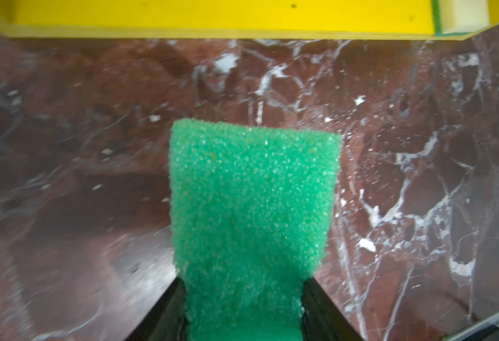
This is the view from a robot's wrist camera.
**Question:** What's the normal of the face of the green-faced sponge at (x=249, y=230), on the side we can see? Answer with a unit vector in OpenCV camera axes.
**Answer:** (0.07, 0.15, -0.99)

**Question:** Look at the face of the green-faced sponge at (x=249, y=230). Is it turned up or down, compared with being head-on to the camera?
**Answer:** Down

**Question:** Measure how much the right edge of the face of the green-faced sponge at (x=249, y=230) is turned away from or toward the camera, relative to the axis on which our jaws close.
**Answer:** 2° away

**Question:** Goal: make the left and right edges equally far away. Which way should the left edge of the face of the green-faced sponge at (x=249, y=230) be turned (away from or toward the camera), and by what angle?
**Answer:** Turn it 5° away from the camera

